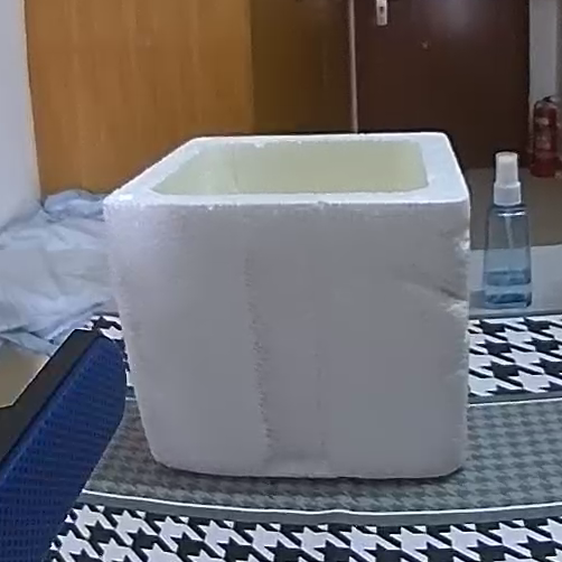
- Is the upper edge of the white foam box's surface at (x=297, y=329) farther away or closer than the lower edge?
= closer
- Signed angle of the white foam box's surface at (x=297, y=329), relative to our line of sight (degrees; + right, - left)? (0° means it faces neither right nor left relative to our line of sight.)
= -7
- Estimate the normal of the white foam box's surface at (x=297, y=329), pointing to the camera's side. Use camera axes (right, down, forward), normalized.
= (-0.13, 0.38, -0.91)
